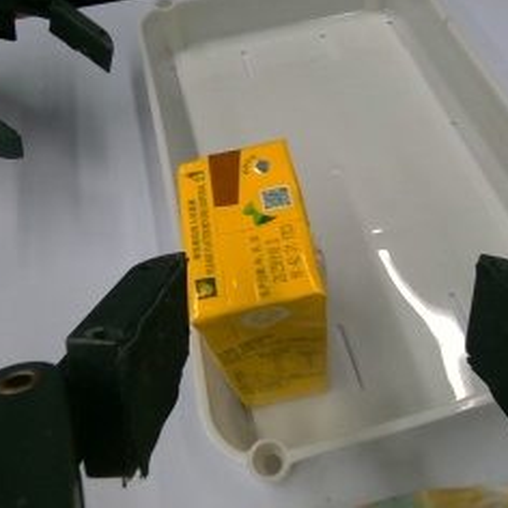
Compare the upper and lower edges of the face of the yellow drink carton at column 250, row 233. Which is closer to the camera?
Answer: lower
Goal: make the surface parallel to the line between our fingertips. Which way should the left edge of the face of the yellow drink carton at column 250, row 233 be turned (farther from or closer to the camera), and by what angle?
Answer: turn it 4° closer to the camera
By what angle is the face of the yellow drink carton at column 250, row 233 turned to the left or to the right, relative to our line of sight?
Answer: 8° left
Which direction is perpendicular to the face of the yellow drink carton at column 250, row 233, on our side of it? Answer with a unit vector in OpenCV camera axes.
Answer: x=-0.11, y=-0.51, z=-0.86
